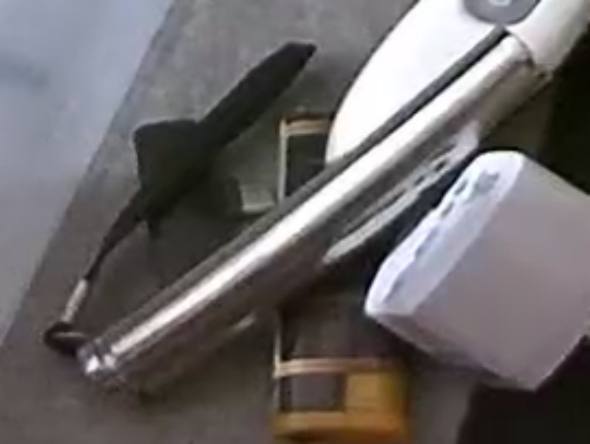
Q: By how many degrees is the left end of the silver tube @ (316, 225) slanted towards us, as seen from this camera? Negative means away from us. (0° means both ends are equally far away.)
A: -4
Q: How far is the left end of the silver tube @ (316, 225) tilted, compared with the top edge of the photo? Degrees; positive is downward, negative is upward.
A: 39
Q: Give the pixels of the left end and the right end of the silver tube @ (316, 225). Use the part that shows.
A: (98, 388) and (523, 47)
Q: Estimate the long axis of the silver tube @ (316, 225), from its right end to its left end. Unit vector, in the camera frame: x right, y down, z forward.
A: x=-0.75, y=0.66, z=0.08
